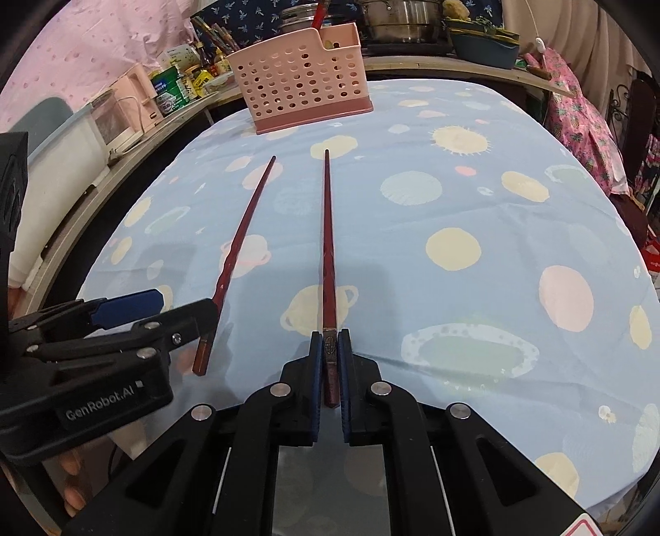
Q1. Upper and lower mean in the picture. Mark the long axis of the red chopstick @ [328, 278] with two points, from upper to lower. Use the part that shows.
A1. [326, 149] and [332, 407]

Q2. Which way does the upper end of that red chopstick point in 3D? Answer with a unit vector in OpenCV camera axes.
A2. [-0.02, -0.77, 0.64]

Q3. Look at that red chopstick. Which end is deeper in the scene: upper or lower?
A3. upper

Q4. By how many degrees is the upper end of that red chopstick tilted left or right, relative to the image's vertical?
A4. left by 1°

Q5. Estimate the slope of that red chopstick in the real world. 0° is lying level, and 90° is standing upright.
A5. 2°

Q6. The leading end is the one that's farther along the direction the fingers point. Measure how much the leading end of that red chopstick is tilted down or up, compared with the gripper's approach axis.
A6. up by 38°

